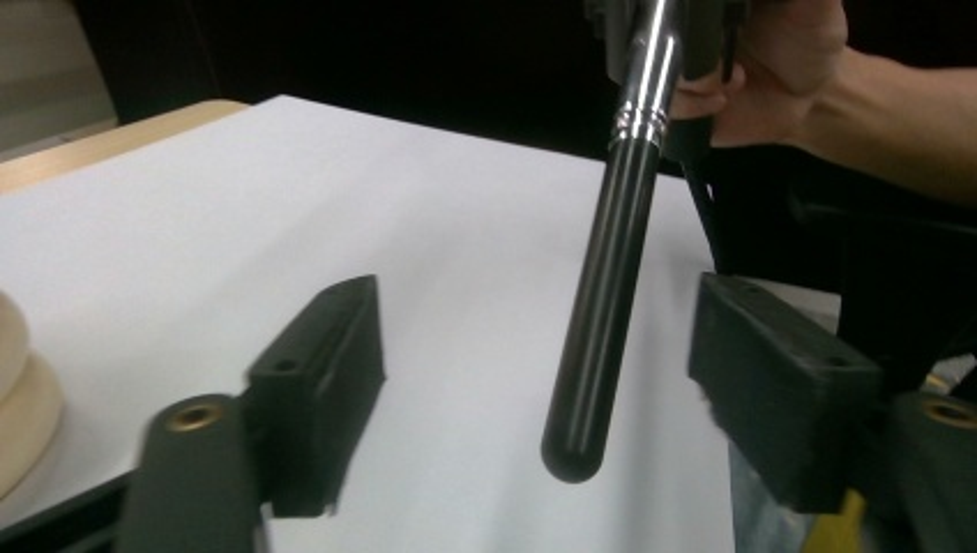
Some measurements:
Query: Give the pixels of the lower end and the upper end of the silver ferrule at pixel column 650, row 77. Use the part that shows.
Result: column 637, row 147 and column 665, row 0
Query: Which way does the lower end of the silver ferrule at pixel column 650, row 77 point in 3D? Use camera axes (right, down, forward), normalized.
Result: (-0.25, 0.91, -0.32)
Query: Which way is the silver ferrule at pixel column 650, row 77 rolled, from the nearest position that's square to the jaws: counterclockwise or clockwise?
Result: clockwise
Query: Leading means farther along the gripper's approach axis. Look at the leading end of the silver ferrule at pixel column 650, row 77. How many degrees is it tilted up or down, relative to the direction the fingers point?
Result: up by 53 deg
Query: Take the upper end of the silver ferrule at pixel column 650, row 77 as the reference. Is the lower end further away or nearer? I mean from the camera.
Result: nearer
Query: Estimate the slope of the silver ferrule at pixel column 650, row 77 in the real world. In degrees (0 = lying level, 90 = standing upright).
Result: 36 deg
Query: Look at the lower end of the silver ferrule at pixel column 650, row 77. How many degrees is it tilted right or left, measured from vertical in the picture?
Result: left by 11 deg
